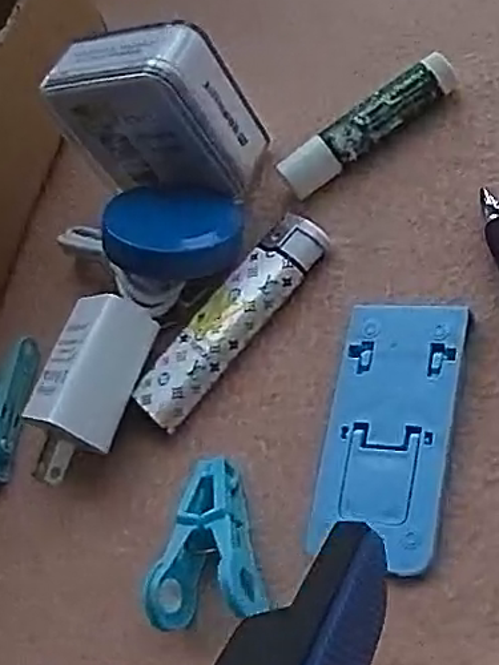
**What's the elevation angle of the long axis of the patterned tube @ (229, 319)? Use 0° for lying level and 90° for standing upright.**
0°

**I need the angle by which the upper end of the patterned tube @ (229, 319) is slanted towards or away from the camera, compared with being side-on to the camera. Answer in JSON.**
{"direction": "away", "degrees": 3}

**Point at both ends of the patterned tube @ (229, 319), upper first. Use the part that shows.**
(314, 222) and (148, 419)

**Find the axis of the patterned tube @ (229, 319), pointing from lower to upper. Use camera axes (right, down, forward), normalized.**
(0.65, -0.76, 0.06)

